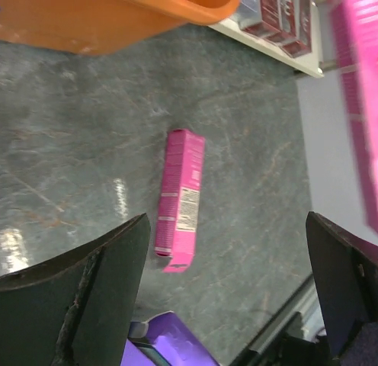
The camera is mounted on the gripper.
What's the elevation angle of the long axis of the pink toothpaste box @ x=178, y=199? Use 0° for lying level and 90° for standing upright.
0 degrees

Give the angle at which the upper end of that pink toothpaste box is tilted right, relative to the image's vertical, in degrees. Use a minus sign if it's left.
6

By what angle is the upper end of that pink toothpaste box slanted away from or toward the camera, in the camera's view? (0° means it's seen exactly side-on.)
Away by 7 degrees

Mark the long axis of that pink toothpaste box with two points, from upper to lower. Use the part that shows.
x=186, y=129 and x=170, y=272

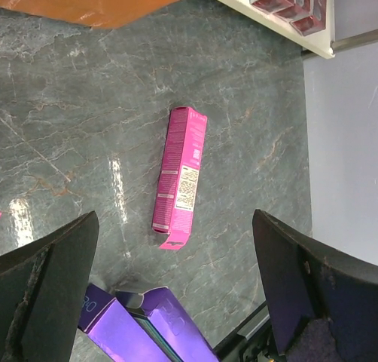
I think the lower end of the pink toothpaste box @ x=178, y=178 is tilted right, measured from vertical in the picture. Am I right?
No

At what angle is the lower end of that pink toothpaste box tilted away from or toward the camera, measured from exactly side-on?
Toward by 7 degrees

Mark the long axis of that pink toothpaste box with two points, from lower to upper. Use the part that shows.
x=166, y=249 and x=190, y=107

